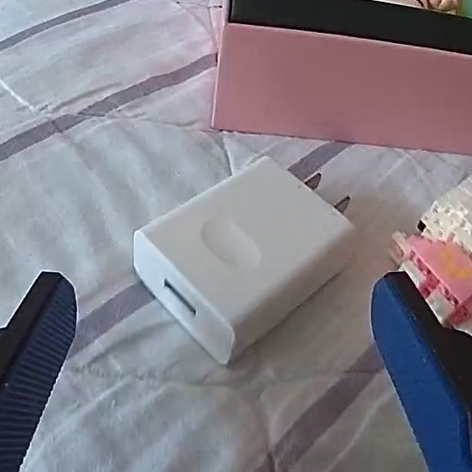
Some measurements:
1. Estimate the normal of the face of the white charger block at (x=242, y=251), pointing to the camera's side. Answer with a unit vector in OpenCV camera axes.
[0.16, -0.57, -0.81]
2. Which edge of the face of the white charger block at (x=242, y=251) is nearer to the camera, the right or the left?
left
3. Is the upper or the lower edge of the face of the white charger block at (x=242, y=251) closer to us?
lower
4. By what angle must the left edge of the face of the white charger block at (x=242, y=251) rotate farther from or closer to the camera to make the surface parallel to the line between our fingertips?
turn it 7° farther from the camera
